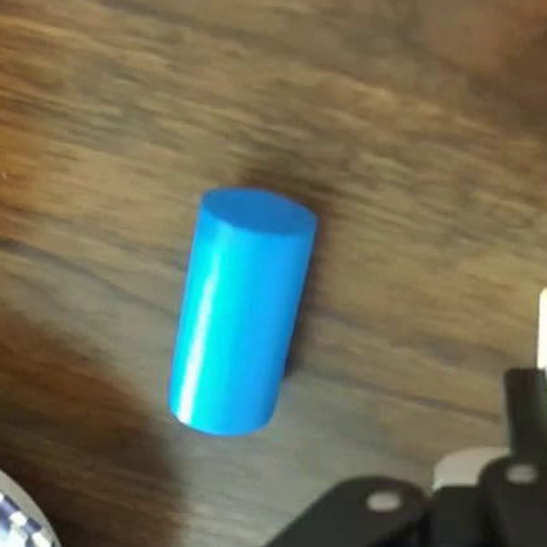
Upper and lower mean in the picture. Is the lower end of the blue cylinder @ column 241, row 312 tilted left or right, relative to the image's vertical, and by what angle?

Left by 11 deg.

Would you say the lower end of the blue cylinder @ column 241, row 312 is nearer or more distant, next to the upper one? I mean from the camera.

More distant.

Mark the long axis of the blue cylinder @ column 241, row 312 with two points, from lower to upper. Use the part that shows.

column 218, row 435 and column 264, row 191

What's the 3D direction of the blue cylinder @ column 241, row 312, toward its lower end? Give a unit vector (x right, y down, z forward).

x=-0.18, y=0.90, z=0.40

